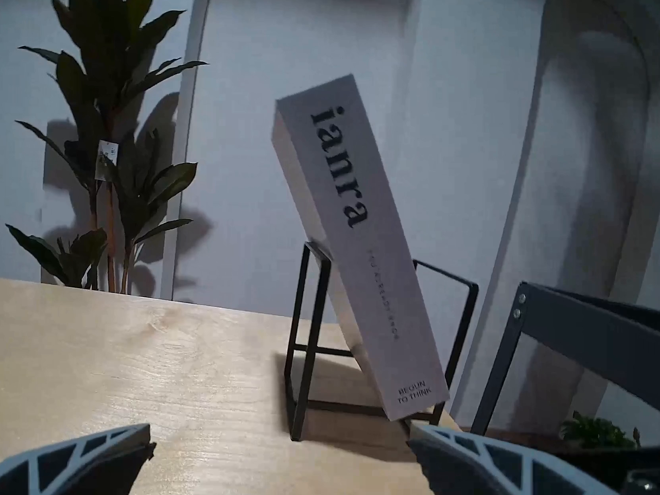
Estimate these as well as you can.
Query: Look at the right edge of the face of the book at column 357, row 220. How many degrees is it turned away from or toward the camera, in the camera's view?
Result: away from the camera by 12°
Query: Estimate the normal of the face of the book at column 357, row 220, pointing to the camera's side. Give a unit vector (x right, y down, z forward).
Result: (0.14, 0.11, -0.98)
